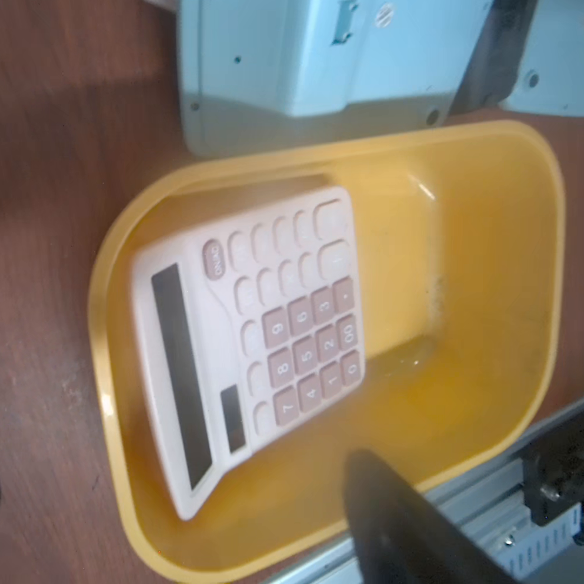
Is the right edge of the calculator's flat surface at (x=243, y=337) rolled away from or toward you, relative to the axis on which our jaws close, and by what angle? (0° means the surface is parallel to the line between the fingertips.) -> 26 degrees away from me
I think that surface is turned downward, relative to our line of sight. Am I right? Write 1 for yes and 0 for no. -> 1
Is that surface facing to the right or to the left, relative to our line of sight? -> to the right
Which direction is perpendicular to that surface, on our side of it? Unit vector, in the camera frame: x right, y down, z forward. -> x=0.68, y=0.19, z=-0.71
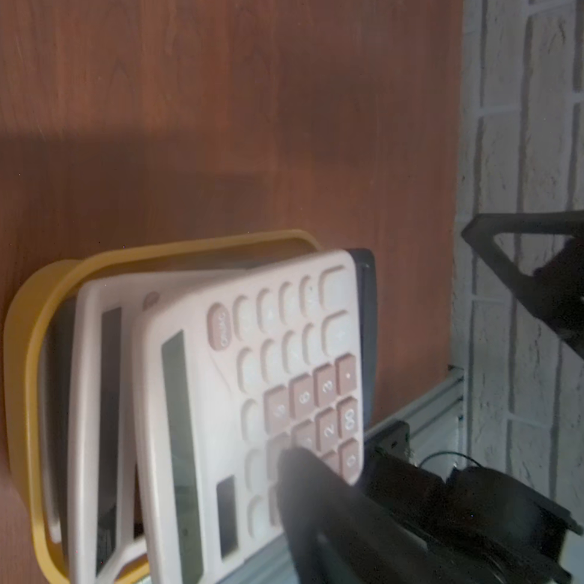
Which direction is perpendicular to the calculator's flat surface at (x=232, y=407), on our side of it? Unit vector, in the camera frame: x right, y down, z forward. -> x=0.83, y=0.10, z=-0.54
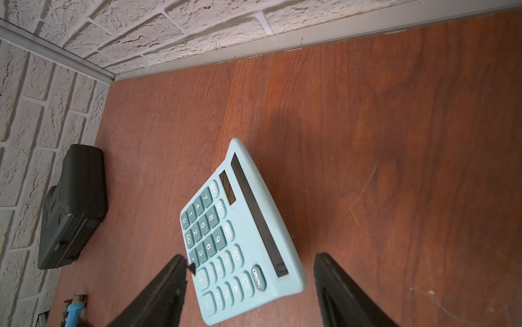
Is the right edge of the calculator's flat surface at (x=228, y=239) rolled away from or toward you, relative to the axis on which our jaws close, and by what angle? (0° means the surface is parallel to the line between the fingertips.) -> 38 degrees toward me
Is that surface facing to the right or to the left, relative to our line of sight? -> to the left
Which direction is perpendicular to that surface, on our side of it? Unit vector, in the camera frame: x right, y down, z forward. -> x=-0.58, y=-0.09, z=-0.81
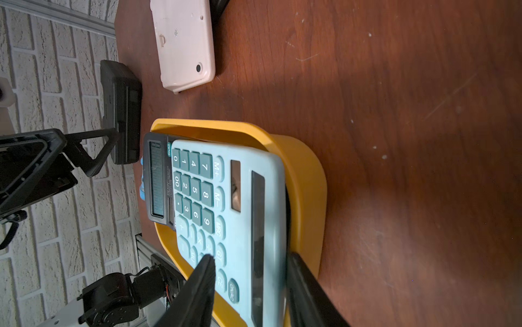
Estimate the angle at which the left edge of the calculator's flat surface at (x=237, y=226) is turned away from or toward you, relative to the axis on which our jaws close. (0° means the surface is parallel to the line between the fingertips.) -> 46 degrees away from me
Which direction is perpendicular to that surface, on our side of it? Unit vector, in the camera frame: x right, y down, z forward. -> x=-0.69, y=0.04, z=-0.73
